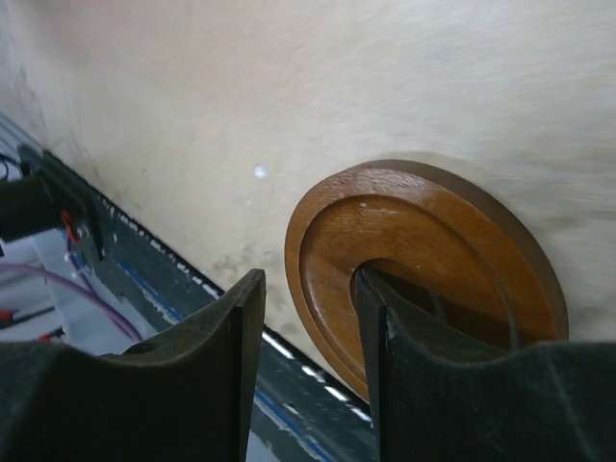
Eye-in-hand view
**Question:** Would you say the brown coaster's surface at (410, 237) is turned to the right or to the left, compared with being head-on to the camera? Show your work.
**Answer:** Normal (right, down, forward): (-0.69, 0.32, -0.65)
Result: Left

